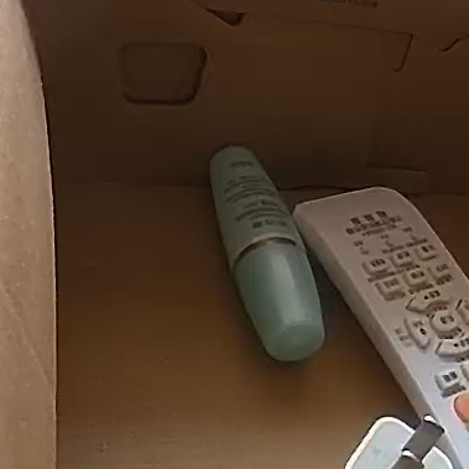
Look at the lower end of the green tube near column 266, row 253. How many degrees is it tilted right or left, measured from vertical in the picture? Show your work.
Ends: lower column 299, row 360; upper column 228, row 147
Result: 18° right.
